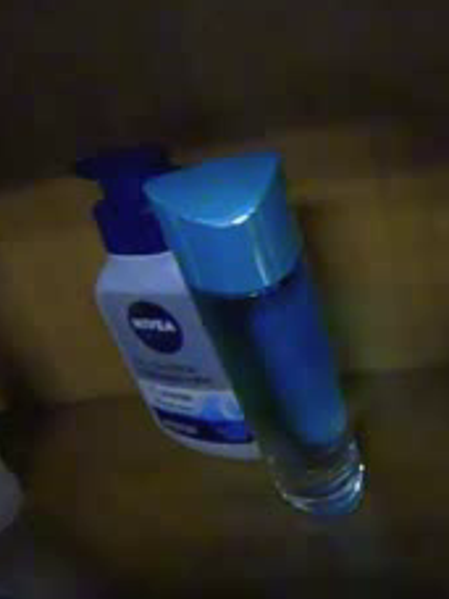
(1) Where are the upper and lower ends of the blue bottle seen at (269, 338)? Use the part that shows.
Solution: (208, 161) and (338, 514)
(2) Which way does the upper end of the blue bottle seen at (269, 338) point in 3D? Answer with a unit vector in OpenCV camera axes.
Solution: [-0.29, -0.81, -0.51]
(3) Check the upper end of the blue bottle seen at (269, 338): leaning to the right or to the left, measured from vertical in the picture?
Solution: left
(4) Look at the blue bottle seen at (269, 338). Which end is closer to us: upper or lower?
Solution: upper
